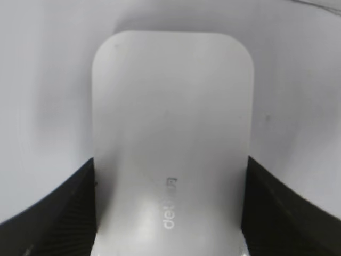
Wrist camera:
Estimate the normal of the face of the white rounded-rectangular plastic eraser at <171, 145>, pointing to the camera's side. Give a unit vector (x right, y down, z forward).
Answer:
x=-0.01, y=0.18, z=-0.98
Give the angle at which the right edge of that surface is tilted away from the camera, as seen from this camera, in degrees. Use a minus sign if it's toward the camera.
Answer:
-1
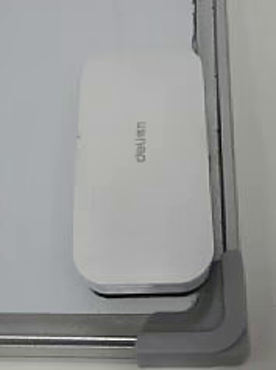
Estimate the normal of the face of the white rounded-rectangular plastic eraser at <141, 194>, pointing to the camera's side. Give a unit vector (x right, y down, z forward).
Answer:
x=-0.06, y=-0.56, z=-0.83
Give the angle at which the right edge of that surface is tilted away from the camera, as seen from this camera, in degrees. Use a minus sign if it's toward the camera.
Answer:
-4
